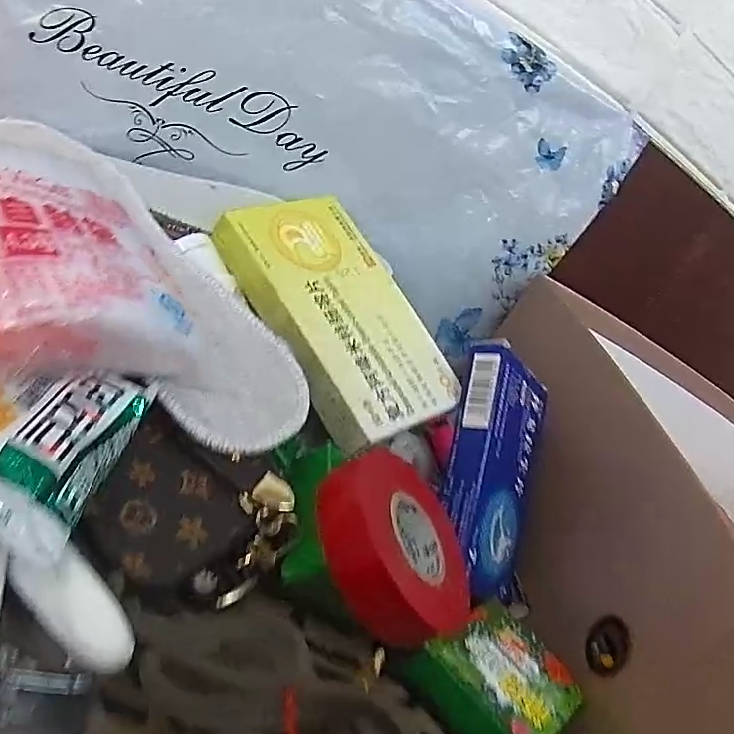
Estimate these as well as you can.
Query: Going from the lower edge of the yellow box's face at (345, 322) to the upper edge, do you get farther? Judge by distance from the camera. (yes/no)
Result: Yes
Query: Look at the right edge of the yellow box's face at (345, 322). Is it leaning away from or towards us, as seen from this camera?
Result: Away
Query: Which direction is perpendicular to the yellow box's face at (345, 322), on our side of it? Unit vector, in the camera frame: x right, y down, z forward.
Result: x=0.51, y=-0.49, z=-0.71
